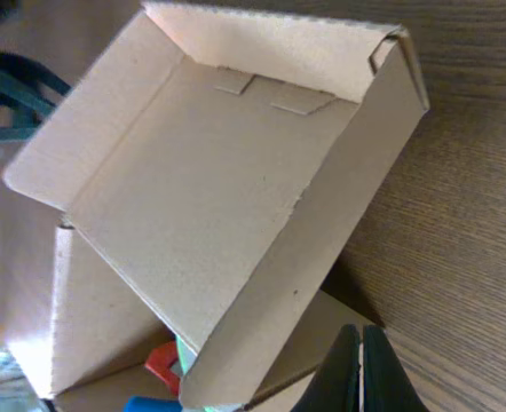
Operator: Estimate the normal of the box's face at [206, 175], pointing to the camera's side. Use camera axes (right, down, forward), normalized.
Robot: x=-0.59, y=-0.39, z=-0.71
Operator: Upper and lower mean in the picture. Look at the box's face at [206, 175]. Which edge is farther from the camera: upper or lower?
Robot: upper
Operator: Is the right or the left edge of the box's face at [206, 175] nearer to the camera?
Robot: right
